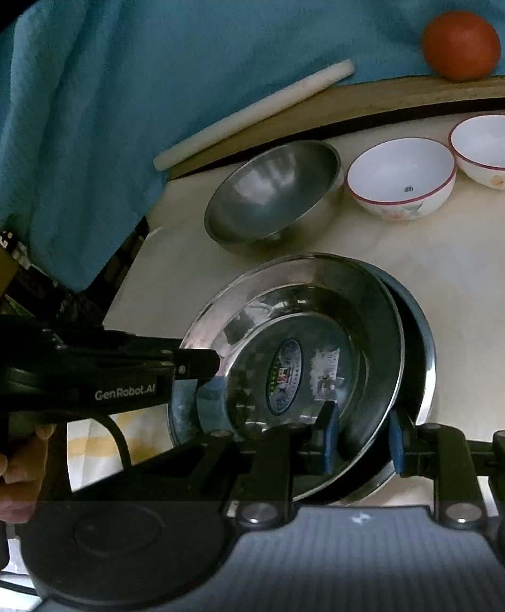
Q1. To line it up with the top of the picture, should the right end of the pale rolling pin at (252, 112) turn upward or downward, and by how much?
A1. Turn it 26° downward.

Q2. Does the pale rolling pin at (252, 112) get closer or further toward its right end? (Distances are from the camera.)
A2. Closer.

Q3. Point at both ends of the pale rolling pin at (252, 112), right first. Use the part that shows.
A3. (355, 70) and (156, 169)

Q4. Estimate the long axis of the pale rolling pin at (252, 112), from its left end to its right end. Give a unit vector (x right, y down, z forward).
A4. x=0.85, y=-0.34, z=-0.41

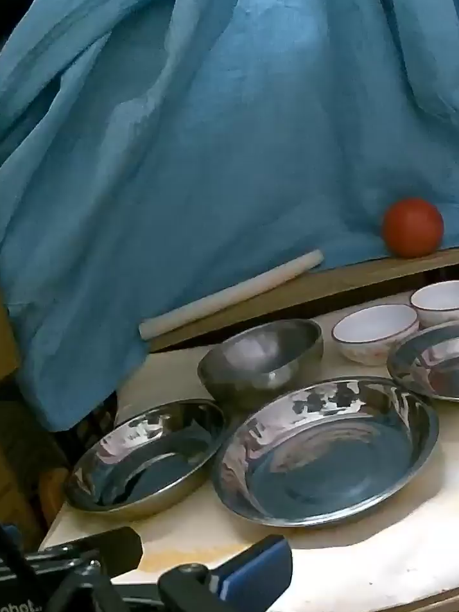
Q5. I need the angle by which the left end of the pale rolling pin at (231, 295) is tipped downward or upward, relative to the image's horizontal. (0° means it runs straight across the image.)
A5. 23° downward.

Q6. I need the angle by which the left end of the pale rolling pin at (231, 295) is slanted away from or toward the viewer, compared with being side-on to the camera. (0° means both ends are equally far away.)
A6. 5° toward the viewer.

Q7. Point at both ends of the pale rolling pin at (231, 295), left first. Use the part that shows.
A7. (141, 336) and (324, 259)

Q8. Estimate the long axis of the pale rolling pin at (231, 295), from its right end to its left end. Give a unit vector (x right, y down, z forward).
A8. x=-0.93, y=0.37, z=-0.07

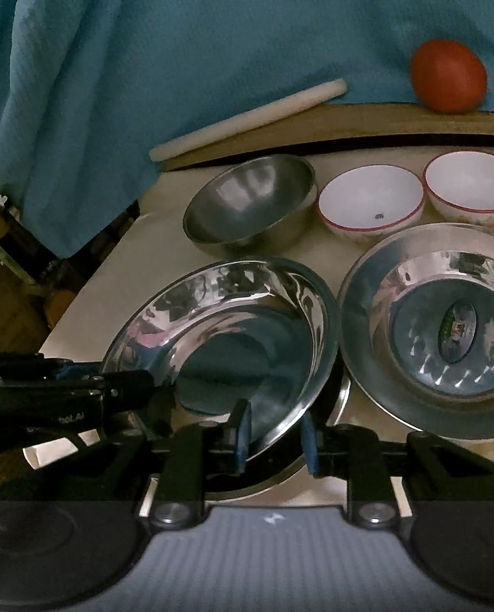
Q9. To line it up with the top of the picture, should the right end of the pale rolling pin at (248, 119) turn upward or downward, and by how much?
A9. Turn it 20° downward.

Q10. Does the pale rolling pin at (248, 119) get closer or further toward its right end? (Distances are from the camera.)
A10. Closer.

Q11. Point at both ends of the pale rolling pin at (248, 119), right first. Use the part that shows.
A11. (348, 89) and (152, 161)

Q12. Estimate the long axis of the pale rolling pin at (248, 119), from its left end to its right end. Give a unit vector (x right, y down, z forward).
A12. x=0.88, y=-0.15, z=-0.45

